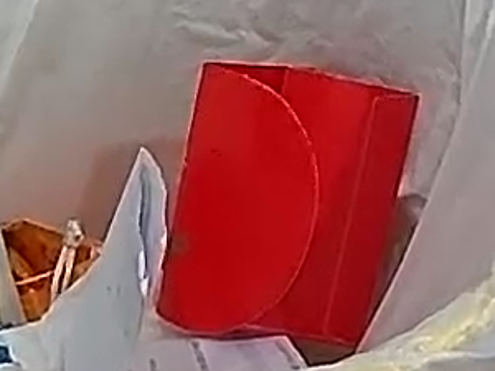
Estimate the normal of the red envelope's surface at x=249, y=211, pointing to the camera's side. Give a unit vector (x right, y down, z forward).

x=-0.31, y=0.14, z=-0.94

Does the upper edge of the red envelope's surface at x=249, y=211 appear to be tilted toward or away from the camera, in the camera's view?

toward the camera

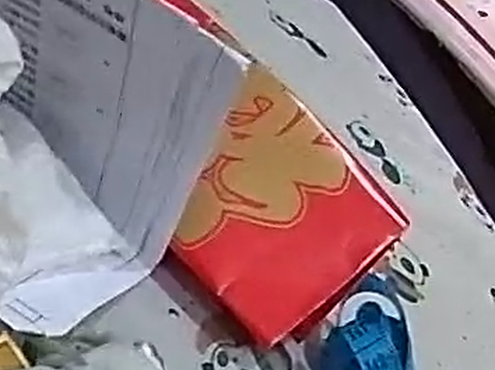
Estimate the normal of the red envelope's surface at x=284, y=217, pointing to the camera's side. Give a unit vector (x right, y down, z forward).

x=0.10, y=-0.28, z=-0.95

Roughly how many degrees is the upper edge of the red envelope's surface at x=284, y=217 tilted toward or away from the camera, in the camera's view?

away from the camera by 14°

